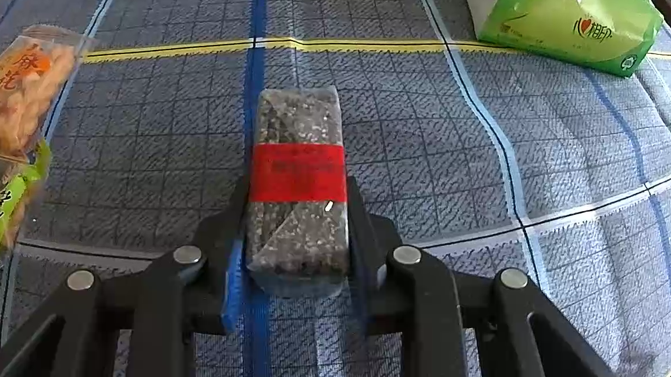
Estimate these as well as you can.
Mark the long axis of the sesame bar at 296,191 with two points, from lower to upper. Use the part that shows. 293,296 and 300,86
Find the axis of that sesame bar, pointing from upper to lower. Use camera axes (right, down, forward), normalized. (0.02, 0.92, -0.40)
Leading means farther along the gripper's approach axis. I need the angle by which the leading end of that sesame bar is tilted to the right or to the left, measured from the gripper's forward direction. To the right by 2 degrees
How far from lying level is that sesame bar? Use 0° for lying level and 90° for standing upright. 1 degree
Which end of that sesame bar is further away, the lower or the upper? The upper end
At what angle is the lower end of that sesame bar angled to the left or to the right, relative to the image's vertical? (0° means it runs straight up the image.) To the left by 2 degrees
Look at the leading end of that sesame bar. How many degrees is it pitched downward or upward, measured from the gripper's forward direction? Upward by 36 degrees
